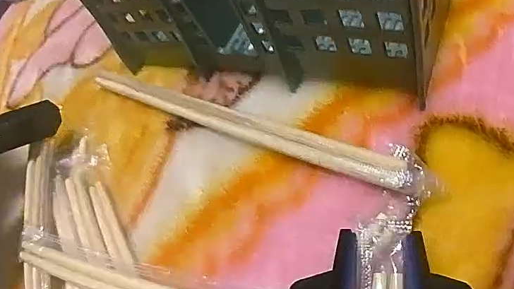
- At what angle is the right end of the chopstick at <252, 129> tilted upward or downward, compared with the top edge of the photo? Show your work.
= Ends: right <411, 181>; left <95, 74>
Result: Down by 19°.
